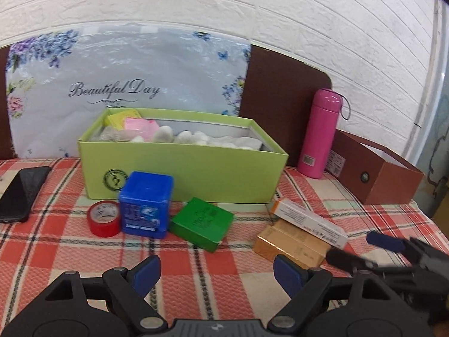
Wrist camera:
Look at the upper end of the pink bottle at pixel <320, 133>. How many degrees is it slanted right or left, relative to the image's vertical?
Right by 13 deg.
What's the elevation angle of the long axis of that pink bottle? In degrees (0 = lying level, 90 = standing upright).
82 deg.
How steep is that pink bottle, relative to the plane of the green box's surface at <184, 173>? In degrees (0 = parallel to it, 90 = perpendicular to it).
9 deg.
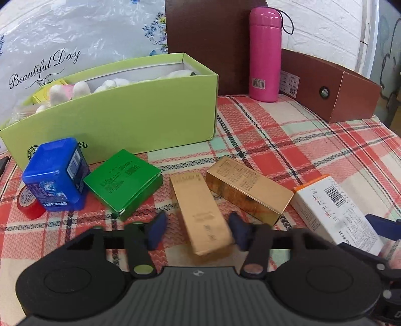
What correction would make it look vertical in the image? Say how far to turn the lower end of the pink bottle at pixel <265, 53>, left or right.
Turn it right by 2 deg.
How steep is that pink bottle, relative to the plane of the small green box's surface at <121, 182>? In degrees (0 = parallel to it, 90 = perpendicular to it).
81 deg.
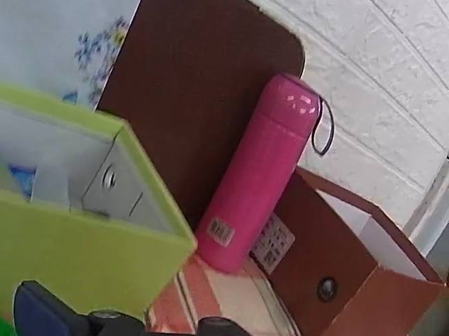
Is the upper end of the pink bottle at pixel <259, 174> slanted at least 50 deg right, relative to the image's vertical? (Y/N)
N
